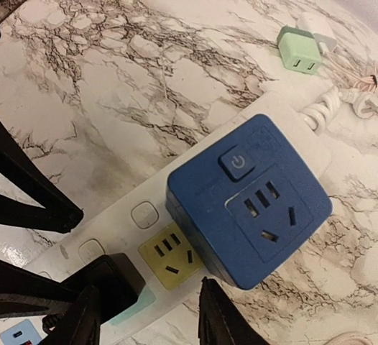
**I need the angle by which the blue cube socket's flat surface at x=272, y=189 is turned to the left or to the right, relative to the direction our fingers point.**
6 degrees left

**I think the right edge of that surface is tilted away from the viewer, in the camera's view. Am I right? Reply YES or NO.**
YES

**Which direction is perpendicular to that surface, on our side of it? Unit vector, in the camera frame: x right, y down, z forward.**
[0.09, -0.28, -0.95]

